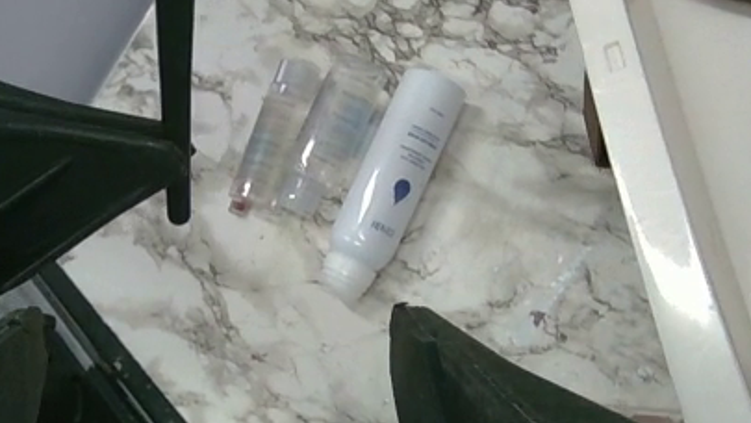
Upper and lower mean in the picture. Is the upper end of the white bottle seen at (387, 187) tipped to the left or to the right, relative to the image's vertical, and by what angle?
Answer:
To the right by 24°
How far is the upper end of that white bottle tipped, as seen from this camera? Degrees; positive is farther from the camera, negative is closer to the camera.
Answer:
8
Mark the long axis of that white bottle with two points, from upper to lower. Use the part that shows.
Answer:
(438, 72) and (338, 297)
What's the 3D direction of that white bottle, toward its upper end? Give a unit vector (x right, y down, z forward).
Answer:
(0.40, -0.91, 0.10)
